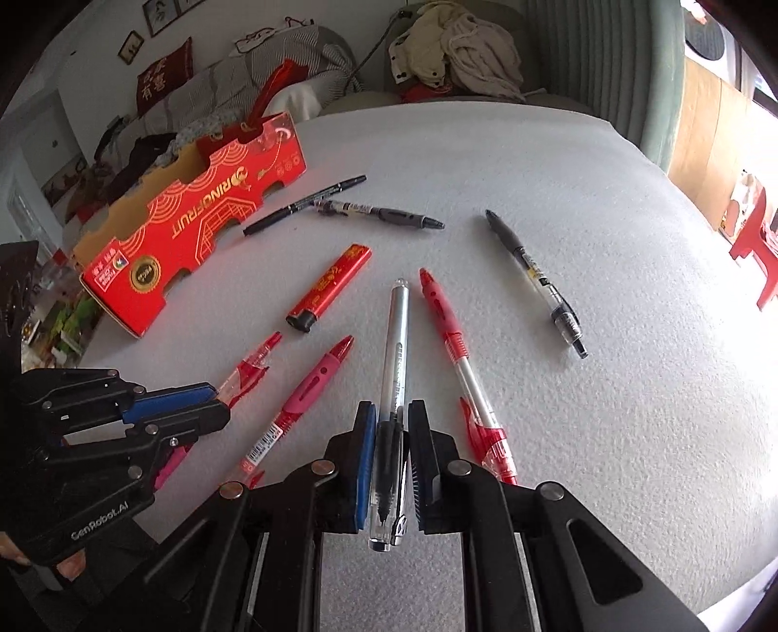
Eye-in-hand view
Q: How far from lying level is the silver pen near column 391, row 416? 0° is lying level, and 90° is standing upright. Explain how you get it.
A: Ends: upper column 400, row 278; lower column 381, row 551
Axis, lower to upper (right, down, forward): x=0.07, y=-0.78, z=0.62
Up: x=-0.16, y=-0.61, z=-0.78
Result: 1 deg
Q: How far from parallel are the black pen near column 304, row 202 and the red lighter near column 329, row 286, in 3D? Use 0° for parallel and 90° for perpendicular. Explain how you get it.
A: Ends: right column 366, row 176; left column 244, row 234
Axis, left to right (right, down, forward): x=0.84, y=-0.49, z=0.24
Other ends: upper column 365, row 245; lower column 294, row 328
Other axis, lower to upper: x=0.49, y=-0.72, z=0.49
Result: 28 deg
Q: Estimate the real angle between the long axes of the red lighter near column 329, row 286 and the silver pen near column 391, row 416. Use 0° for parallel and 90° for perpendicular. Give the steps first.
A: Ends: upper column 365, row 245; lower column 294, row 328
Axis, lower to upper (right, down, forward): x=0.49, y=-0.72, z=0.49
Other ends: upper column 400, row 278; lower column 381, row 551
Other axis, lower to upper: x=0.07, y=-0.78, z=0.62
Result: 26 deg
